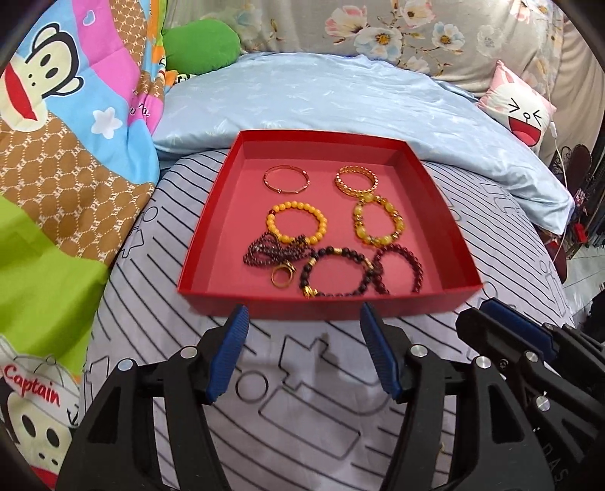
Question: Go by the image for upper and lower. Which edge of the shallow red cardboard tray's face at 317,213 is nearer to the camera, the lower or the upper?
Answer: lower

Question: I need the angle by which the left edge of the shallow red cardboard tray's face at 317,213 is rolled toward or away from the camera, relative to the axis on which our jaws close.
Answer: 1 deg toward

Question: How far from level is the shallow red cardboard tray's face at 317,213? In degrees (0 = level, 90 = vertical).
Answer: 0 deg

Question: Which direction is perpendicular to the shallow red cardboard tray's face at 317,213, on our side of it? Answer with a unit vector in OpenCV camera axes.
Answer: [0.03, -0.60, -0.80]

